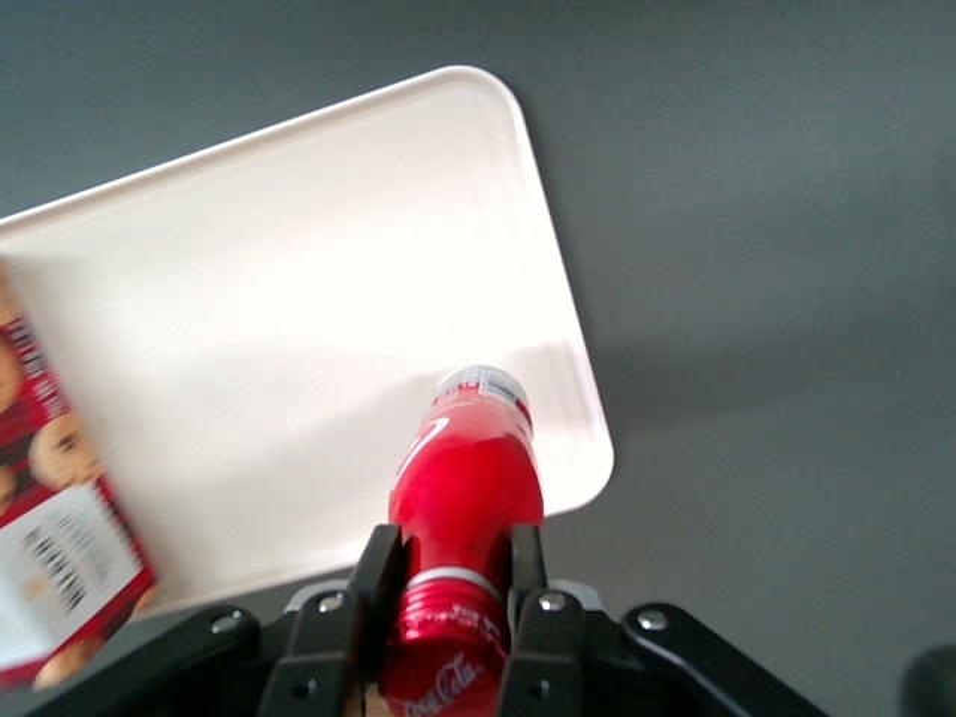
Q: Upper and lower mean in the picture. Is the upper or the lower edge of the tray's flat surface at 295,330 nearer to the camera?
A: The upper edge
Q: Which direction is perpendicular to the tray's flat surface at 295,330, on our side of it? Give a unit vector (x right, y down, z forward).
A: (-0.04, 0.23, -0.97)
